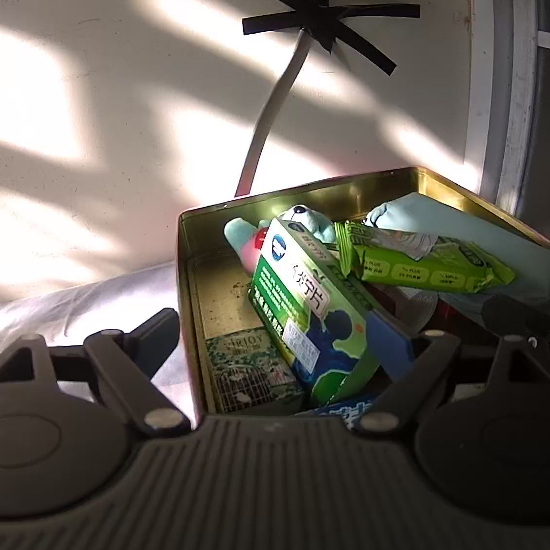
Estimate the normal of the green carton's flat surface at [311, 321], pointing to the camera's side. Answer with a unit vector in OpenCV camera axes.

[-0.85, 0.03, -0.53]

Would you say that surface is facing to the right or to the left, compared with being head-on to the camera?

Left

